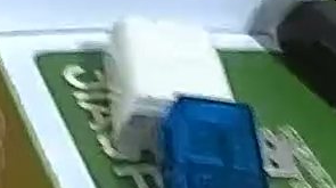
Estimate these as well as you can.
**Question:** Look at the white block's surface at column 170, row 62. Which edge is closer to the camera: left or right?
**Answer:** Left.

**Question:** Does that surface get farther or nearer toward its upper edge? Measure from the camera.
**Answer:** Farther.

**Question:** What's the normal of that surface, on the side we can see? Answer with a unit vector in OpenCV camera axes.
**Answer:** (0.30, -0.76, -0.58)

